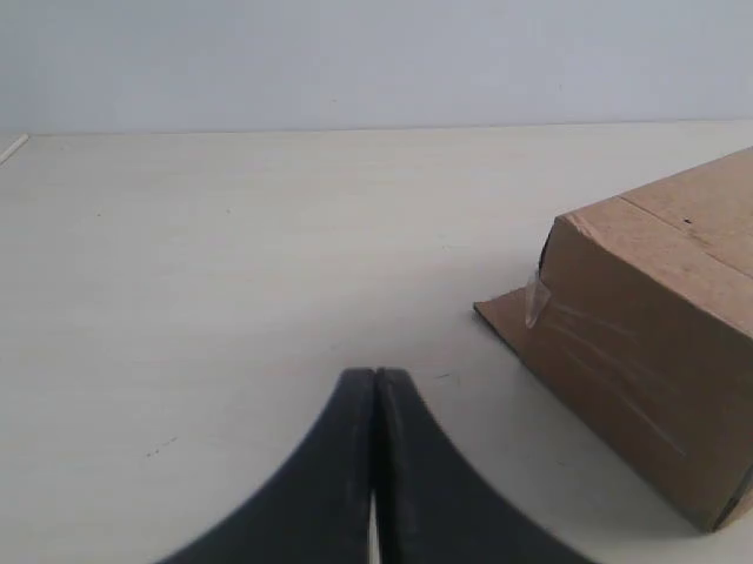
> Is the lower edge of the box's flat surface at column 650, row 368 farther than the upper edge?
yes
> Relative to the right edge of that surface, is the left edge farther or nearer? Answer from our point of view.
farther
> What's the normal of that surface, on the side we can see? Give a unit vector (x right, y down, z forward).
[-0.86, 0.26, -0.43]
